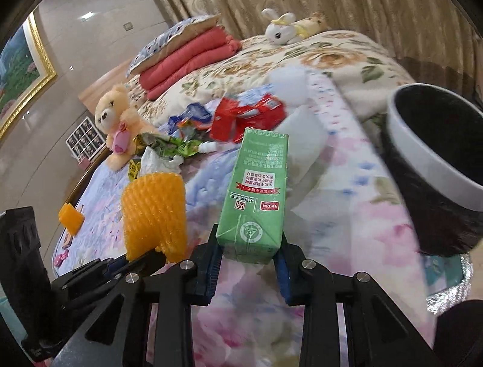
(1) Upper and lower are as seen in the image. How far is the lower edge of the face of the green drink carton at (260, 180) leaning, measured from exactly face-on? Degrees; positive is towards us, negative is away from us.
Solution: 36
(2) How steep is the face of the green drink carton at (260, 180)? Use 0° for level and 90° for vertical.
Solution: 19°
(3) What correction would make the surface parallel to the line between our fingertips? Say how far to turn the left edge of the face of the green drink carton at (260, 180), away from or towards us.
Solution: turn it 5° towards us
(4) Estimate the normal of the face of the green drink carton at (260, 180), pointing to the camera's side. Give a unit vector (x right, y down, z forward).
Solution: (-0.10, -0.58, -0.81)
